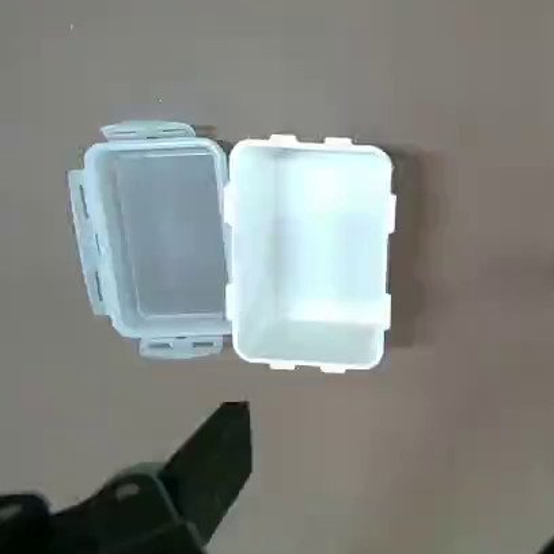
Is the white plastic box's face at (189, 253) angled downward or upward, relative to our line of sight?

down

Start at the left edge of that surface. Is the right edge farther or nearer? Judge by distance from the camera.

nearer

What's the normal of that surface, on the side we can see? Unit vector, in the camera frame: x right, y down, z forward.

[-0.31, 0.26, -0.92]

